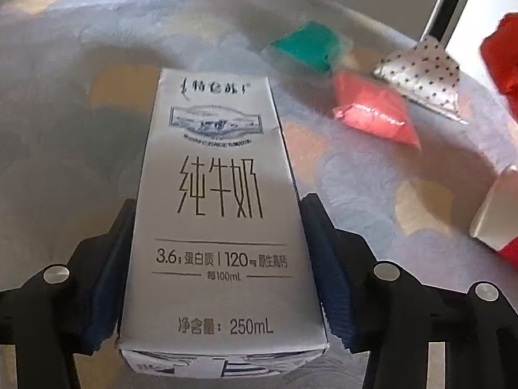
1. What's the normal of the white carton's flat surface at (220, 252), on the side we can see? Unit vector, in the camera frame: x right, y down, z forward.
(0.17, -0.64, -0.75)
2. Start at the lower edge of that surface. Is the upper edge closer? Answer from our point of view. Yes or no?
No.
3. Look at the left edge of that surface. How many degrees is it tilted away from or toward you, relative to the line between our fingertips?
Toward me by 5 degrees.
